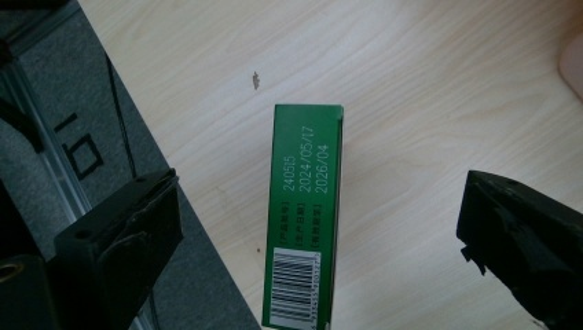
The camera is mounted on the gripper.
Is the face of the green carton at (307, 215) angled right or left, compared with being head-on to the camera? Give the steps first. Normal (right, down, forward): [-0.21, -0.03, -0.98]
Result: left
